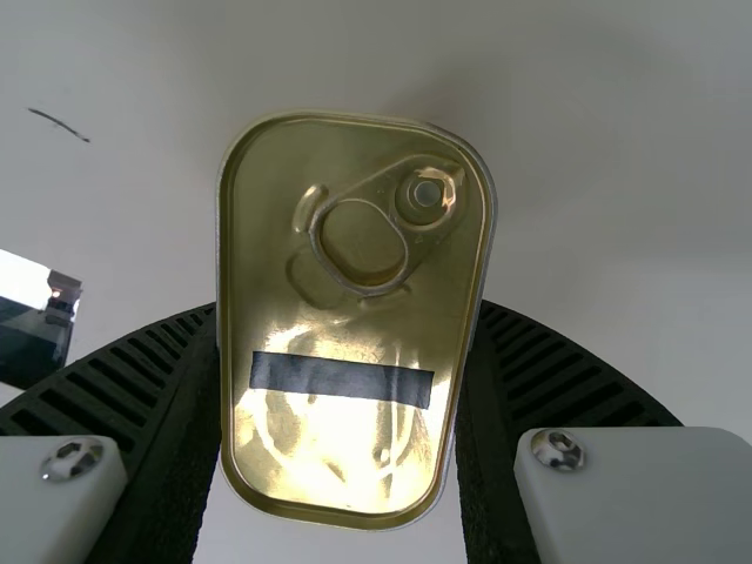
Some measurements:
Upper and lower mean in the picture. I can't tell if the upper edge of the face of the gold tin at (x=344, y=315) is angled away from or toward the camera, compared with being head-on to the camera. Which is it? toward
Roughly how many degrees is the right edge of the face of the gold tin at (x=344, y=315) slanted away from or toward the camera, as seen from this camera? toward by 7 deg
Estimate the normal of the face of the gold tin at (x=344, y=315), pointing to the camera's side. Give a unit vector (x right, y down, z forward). (-0.04, 0.19, -0.98)
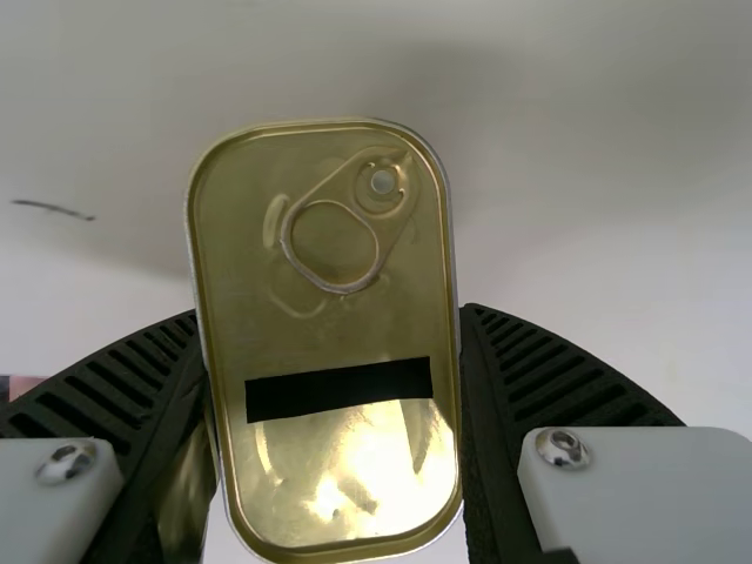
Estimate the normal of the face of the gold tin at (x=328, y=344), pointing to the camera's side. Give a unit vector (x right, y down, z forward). (0.13, 0.08, -0.99)
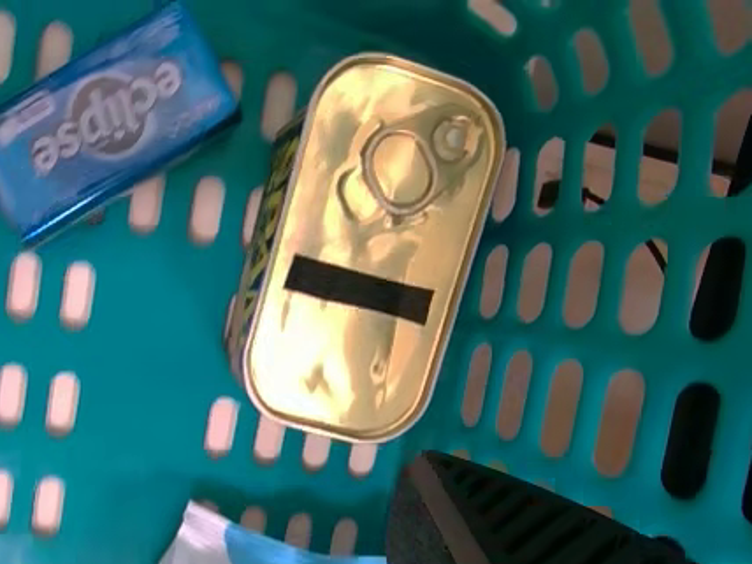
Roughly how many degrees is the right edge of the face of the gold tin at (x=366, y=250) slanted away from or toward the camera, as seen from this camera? away by 20 deg
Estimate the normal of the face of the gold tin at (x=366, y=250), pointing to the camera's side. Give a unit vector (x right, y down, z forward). (0.35, -0.01, -0.94)
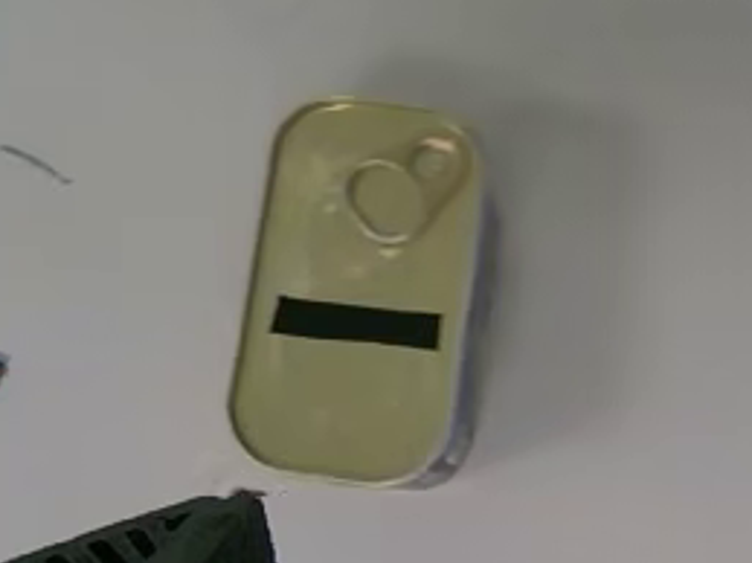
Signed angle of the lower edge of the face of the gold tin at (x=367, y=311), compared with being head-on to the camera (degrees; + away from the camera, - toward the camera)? -18
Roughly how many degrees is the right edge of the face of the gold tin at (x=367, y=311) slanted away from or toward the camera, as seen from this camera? toward by 11 deg
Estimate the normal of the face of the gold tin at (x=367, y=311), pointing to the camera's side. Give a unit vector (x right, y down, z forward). (-0.17, -0.33, -0.93)
